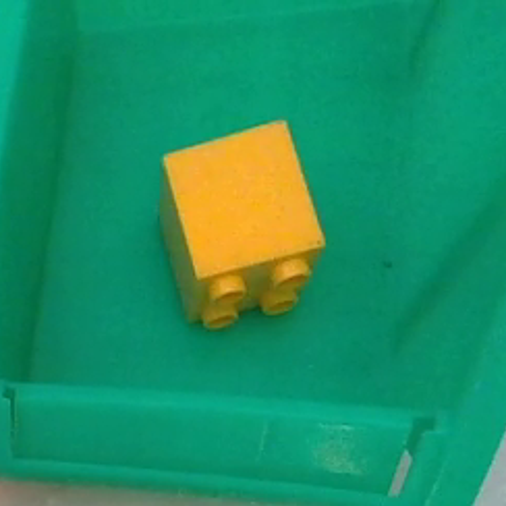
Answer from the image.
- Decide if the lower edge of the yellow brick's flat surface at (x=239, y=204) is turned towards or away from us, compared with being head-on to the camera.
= Towards
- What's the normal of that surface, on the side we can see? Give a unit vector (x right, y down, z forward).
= x=0.12, y=-0.48, z=-0.87
